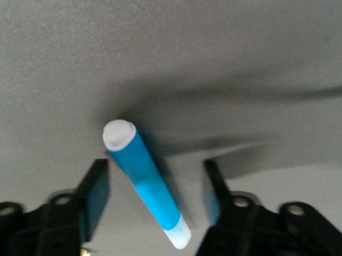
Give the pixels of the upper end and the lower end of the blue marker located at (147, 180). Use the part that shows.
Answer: (113, 120) and (185, 247)
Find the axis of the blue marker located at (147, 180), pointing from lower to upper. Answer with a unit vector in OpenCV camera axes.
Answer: x=-0.24, y=-0.61, z=-0.75
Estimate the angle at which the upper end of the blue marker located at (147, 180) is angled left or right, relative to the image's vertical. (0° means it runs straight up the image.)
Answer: 30 degrees left
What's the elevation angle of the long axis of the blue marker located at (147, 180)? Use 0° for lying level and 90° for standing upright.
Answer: 2 degrees
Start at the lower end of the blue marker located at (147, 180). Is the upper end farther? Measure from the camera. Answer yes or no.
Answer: no
